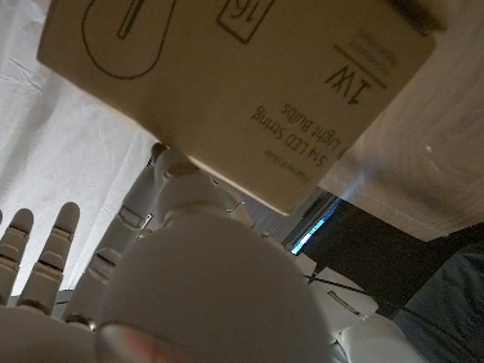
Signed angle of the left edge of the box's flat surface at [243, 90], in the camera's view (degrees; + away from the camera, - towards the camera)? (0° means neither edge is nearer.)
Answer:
-29
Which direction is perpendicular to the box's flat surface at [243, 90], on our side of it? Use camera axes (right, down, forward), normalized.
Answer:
x=0.48, y=0.34, z=-0.81
